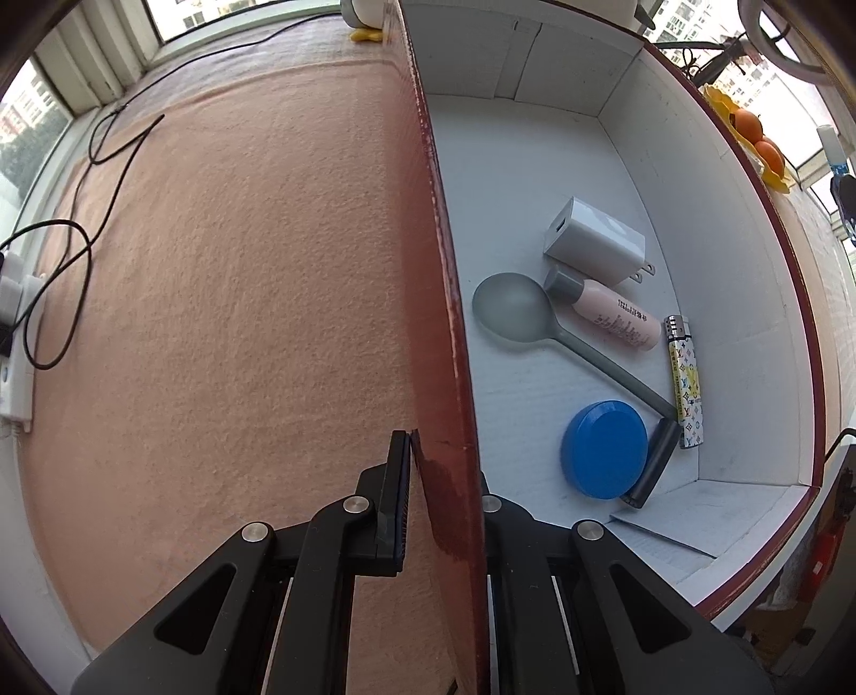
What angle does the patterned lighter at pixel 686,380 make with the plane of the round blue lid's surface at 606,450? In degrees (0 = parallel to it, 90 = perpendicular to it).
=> 5°
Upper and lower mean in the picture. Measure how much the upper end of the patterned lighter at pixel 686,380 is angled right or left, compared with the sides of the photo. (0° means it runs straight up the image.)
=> 8° left
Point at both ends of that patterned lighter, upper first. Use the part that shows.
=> 673,315 and 692,447
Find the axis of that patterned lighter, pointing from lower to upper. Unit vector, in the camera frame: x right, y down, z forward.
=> (-0.04, -0.96, 0.28)
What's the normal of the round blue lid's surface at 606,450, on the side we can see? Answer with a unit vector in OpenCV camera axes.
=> (0.06, -0.20, -0.98)
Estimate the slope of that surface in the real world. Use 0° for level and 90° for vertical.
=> 3°
